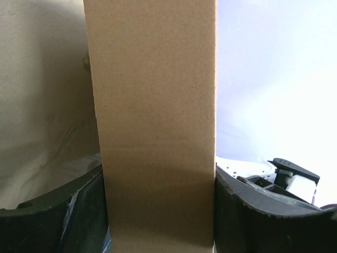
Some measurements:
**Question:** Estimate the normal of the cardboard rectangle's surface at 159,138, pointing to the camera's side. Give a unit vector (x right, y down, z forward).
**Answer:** x=-0.03, y=0.17, z=-0.98

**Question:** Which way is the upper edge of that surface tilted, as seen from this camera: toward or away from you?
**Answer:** toward me

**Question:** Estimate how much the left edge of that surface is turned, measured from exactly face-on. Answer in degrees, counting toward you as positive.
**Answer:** -4

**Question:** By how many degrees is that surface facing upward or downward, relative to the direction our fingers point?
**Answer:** 38° upward

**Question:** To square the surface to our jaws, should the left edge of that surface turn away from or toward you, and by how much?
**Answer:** turn it 2° toward me

